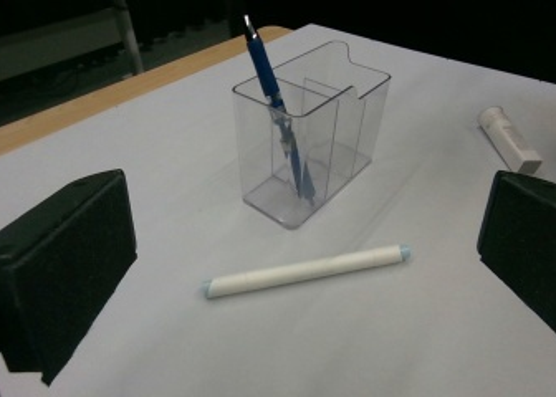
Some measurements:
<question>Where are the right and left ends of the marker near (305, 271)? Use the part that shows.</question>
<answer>(410, 251) and (203, 290)</answer>
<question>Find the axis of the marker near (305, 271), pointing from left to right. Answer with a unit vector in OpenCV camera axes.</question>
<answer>[0.98, -0.15, 0.15]</answer>
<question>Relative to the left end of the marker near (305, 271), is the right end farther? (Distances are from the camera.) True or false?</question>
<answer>true</answer>
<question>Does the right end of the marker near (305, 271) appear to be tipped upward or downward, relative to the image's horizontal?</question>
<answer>up</answer>
